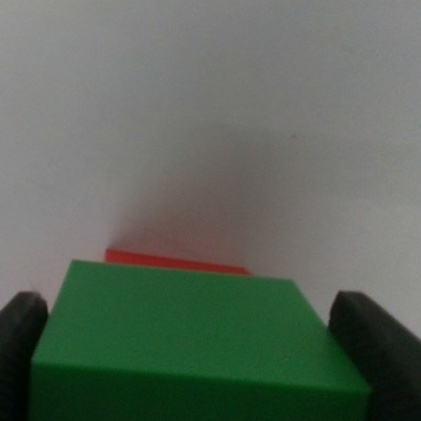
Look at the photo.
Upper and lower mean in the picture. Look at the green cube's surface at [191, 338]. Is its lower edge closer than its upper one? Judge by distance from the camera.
yes
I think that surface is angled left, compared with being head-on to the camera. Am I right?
no
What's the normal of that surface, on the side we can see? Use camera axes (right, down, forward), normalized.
[0.14, -0.97, -0.19]
